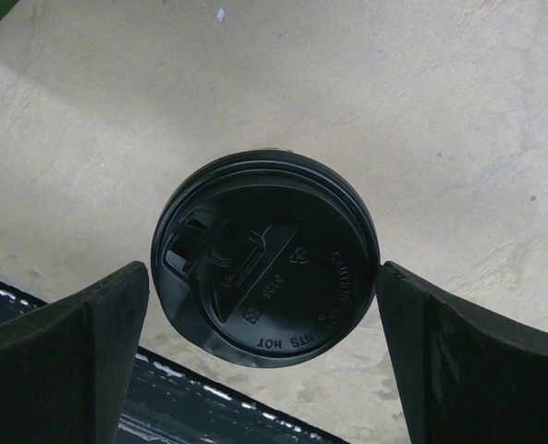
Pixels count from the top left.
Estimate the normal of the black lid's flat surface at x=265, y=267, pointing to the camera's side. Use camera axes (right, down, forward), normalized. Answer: (-0.01, 0.36, -0.93)
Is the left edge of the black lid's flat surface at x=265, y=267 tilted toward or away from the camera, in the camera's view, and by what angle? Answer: 2° away
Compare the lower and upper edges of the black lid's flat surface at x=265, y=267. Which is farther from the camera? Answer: lower
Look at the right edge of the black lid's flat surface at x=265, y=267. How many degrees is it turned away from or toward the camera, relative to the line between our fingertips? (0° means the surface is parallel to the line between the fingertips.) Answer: 1° toward
